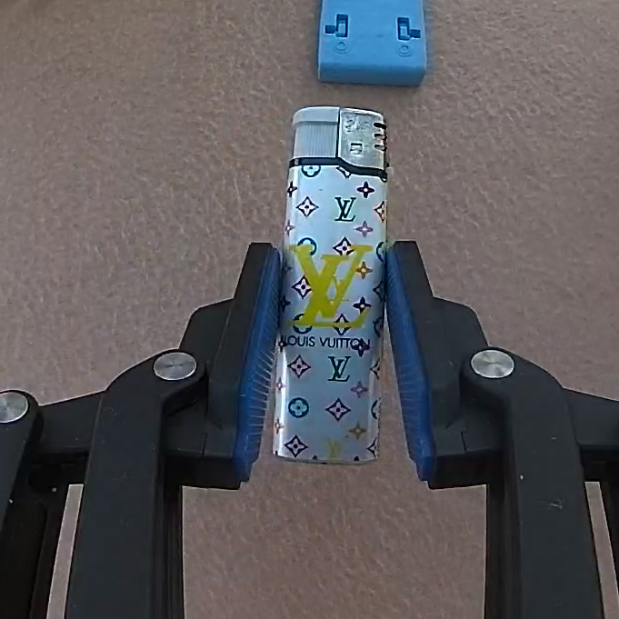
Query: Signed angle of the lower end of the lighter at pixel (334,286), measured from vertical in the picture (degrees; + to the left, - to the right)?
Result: 0
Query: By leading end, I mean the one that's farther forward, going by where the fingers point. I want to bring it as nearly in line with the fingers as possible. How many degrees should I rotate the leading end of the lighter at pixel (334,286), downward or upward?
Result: Turn it down by 56°
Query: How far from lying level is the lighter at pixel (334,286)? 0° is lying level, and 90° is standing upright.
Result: 8°
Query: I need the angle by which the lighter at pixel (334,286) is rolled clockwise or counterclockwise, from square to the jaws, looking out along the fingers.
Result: 0°
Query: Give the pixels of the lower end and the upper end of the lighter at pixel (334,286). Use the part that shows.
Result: (333,462) and (336,107)
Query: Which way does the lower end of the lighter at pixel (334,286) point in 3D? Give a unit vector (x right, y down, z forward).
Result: (-0.01, 1.00, 0.02)
